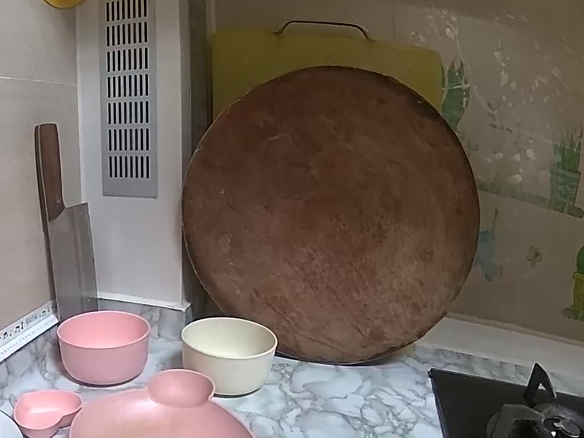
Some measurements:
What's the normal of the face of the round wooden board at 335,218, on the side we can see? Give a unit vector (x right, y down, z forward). x=0.01, y=0.21, z=-0.98
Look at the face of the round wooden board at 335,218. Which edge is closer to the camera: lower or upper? The upper edge
